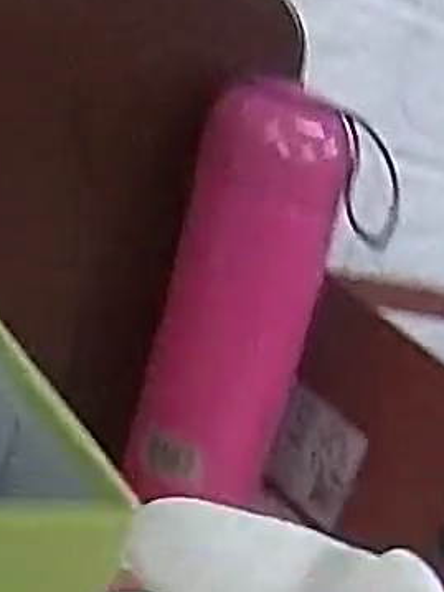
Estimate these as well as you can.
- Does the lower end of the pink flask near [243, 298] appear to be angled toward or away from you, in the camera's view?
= Away.
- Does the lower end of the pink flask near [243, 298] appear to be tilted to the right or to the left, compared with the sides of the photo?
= Left.
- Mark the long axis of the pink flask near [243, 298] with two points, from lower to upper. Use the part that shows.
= [180, 511] and [296, 84]
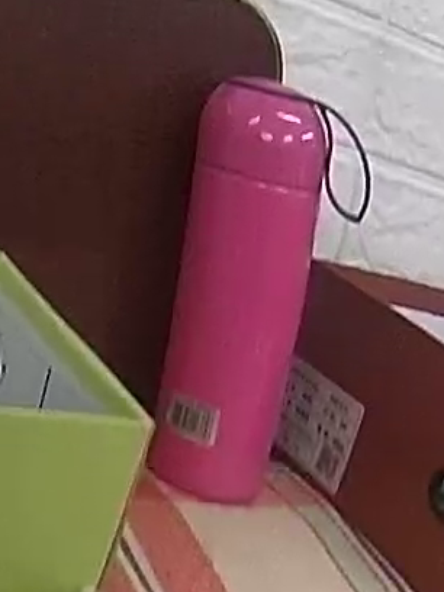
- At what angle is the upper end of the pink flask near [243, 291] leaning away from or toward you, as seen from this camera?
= 11 degrees toward.
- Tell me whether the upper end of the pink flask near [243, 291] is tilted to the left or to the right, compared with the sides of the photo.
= Right.
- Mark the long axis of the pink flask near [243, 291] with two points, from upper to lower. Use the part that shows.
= [273, 81] and [197, 498]
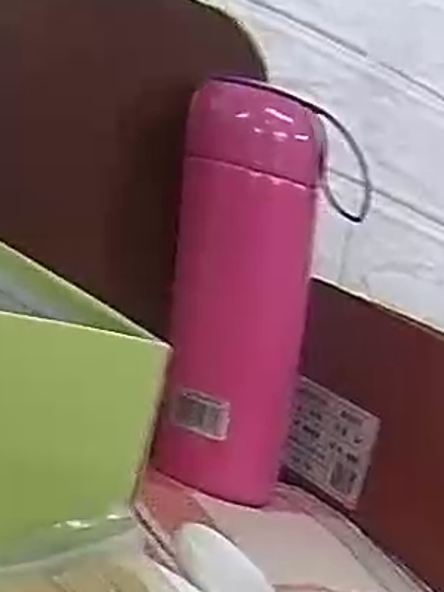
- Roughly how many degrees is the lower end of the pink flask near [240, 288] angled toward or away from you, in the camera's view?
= 2 degrees away.
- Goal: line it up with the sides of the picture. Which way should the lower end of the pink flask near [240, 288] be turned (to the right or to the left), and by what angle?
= Turn it 6 degrees right.
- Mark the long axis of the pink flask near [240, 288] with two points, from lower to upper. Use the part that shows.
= [210, 494] and [252, 82]
